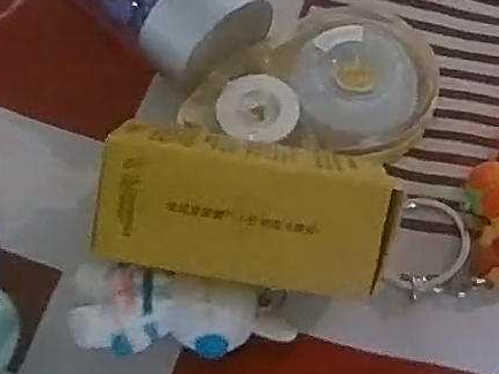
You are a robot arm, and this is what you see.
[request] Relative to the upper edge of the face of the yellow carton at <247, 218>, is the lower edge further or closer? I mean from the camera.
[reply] further
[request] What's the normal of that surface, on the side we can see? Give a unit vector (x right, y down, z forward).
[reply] (-0.02, 0.18, -0.98)
